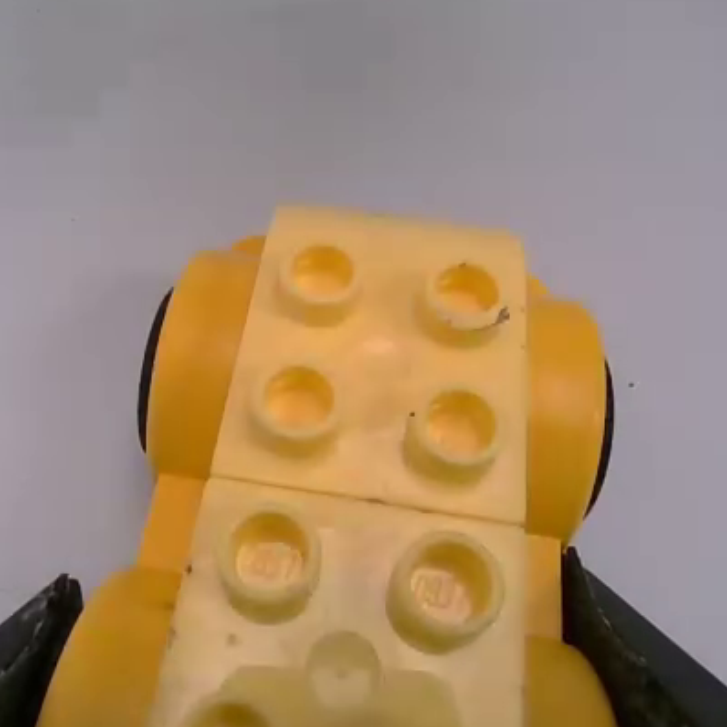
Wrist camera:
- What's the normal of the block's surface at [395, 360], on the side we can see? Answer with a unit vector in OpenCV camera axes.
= [0.11, -0.44, -0.89]
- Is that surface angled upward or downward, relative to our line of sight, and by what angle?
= Up by 26°.
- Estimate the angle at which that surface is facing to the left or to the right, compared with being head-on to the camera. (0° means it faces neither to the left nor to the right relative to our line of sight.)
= Right by 9°.
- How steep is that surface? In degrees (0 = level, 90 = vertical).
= 4°.
